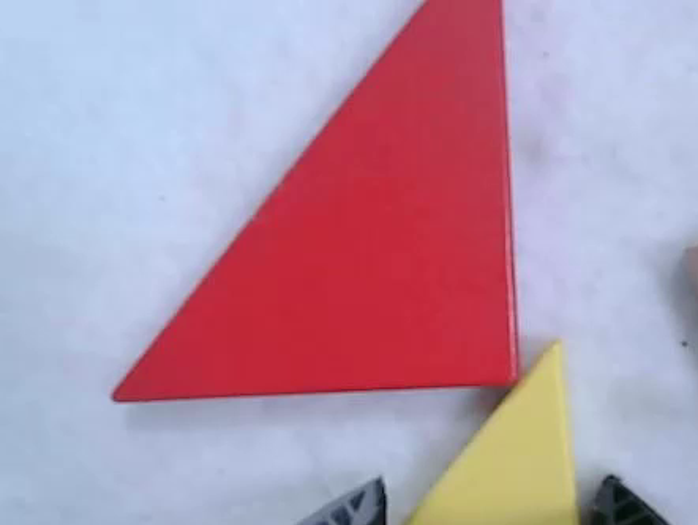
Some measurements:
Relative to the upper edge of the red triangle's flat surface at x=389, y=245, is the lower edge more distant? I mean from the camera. No.
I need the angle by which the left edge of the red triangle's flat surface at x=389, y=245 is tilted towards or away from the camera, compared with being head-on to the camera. Away by 13 degrees.
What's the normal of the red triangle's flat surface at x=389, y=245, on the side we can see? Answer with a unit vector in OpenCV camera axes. [-0.28, -0.13, -0.95]
